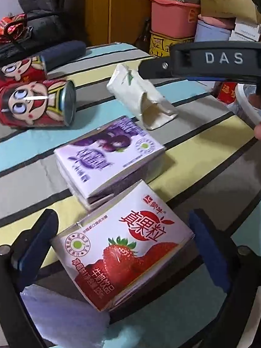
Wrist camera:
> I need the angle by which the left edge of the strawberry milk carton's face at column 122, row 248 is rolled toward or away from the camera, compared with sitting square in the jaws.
away by 2°
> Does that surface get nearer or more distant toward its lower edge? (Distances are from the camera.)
nearer
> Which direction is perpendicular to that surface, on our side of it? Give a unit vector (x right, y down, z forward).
(0.01, -0.56, -0.83)
